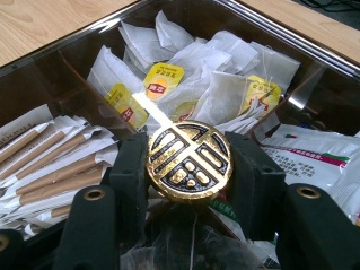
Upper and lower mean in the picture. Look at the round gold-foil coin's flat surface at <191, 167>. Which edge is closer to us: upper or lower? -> lower
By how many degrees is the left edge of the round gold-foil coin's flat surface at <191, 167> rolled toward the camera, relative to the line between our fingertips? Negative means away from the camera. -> -5
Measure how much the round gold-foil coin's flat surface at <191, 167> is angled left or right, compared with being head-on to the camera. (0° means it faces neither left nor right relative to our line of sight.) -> 0°
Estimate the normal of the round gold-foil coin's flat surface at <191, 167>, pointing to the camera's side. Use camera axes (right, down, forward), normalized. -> (-0.04, -0.59, -0.81)
